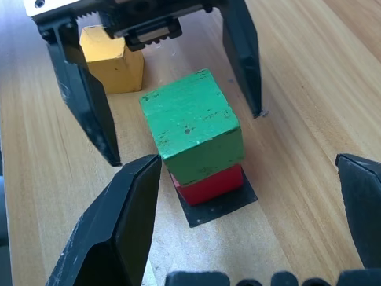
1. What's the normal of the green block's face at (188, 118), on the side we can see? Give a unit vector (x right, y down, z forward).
(-0.19, -0.48, -0.86)
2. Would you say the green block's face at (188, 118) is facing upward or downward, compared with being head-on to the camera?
Upward.
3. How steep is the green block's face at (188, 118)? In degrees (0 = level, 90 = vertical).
1 degree.
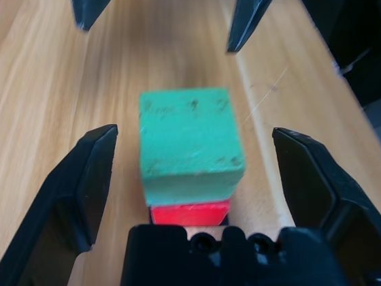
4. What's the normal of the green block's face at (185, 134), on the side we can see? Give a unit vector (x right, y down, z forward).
(0.02, -0.48, -0.88)
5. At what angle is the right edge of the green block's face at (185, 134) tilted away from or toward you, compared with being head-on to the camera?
0 degrees.
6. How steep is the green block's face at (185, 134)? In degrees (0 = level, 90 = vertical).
4 degrees.
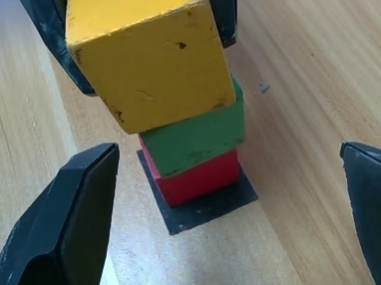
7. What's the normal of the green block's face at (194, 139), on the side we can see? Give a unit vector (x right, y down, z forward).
(0.32, 0.79, -0.53)
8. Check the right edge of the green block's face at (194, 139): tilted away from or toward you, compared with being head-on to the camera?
Away from me.
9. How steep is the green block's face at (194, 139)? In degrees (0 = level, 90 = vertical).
87 degrees.
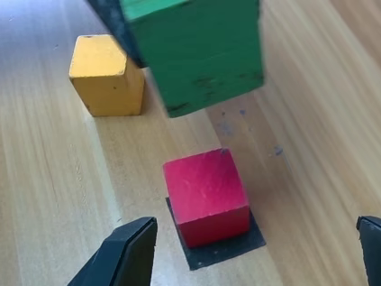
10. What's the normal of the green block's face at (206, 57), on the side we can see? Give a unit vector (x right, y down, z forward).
(0.22, 0.75, -0.63)
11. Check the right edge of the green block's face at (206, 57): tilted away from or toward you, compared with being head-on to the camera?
Away from me.
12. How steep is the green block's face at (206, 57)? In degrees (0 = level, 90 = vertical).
87 degrees.
